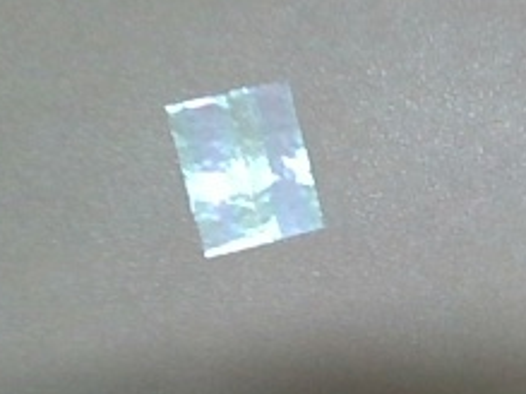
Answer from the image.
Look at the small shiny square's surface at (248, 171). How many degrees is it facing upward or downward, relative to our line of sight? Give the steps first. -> Normal (right, down, forward): x=-0.14, y=-0.08, z=-0.99
Result: Up by 6°
